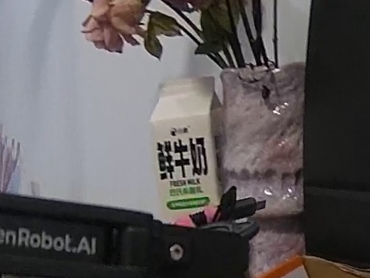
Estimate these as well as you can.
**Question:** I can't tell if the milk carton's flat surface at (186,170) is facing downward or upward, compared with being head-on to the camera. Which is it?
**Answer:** down

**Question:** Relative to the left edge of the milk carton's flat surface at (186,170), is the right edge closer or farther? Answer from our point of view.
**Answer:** closer

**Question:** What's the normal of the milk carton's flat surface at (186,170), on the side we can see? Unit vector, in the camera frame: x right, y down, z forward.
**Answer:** x=-0.30, y=0.10, z=-0.95

